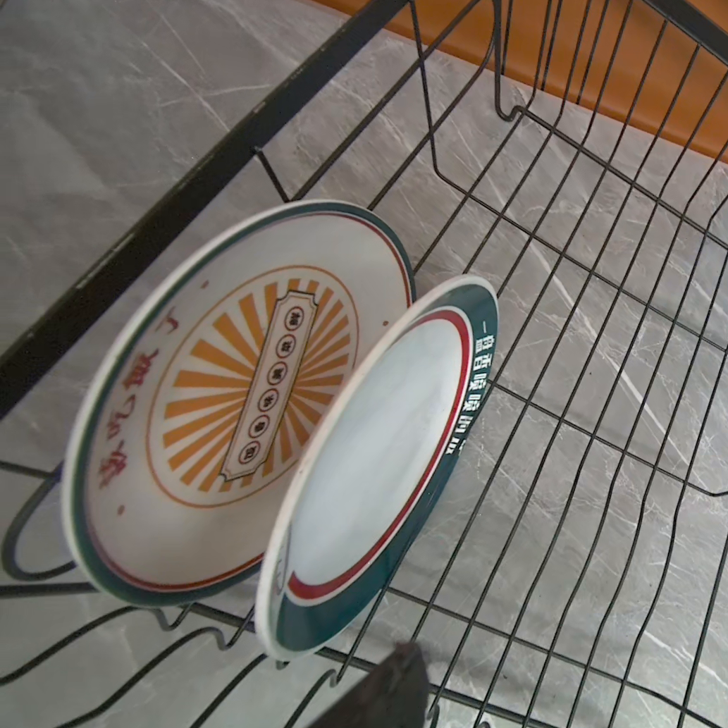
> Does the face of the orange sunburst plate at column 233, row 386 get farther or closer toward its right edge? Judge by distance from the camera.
farther
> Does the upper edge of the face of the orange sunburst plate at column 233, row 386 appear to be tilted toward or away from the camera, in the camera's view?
toward
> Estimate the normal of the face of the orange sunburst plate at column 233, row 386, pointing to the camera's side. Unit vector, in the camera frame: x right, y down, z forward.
[0.80, 0.38, -0.47]
